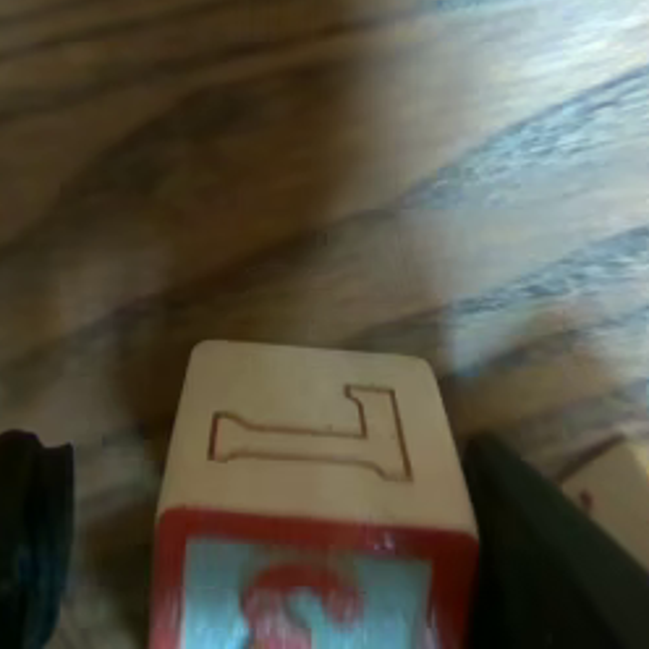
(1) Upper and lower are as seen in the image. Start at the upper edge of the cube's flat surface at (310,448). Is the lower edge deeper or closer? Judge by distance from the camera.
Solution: closer
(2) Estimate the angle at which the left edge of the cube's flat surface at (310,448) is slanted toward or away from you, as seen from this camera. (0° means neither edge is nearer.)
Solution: toward me by 8 degrees
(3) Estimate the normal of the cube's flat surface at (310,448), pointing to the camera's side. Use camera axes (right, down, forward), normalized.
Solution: x=0.09, y=-0.87, z=-0.48
